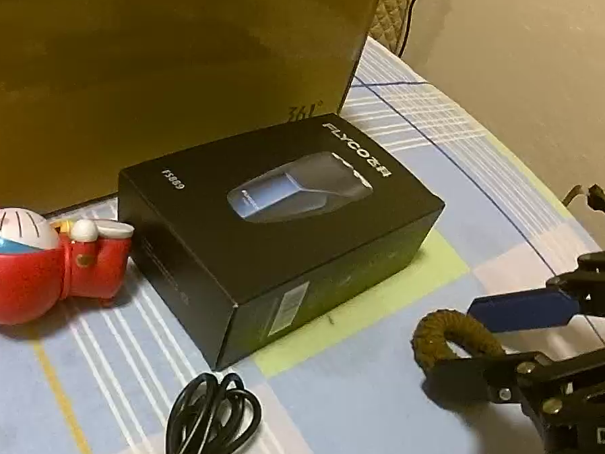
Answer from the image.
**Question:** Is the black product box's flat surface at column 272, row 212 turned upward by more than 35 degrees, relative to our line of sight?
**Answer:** yes

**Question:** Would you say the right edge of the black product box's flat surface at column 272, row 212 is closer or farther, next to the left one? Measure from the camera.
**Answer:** farther

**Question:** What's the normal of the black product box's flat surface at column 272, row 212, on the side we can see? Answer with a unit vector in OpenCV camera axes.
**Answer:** (0.29, -0.67, -0.68)

